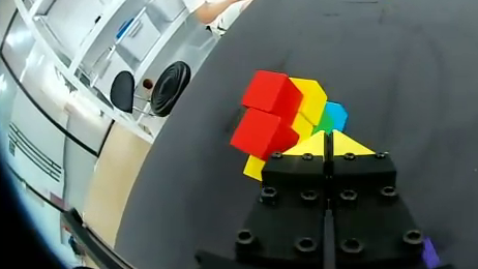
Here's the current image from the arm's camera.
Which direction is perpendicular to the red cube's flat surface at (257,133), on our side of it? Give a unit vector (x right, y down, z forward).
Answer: [-0.58, -0.36, -0.73]
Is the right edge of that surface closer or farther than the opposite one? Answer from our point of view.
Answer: Closer
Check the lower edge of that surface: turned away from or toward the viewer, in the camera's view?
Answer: Toward
